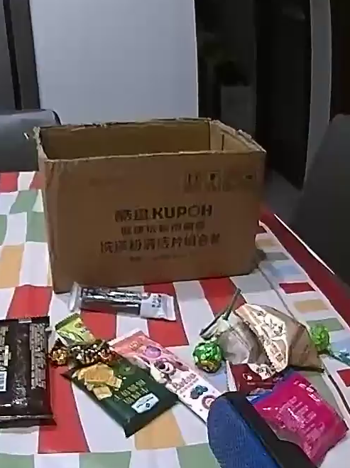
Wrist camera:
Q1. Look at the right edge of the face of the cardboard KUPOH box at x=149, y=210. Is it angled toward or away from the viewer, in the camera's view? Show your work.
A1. Normal (right, down, forward): x=0.29, y=0.47, z=-0.84
Result: Away from the viewer.

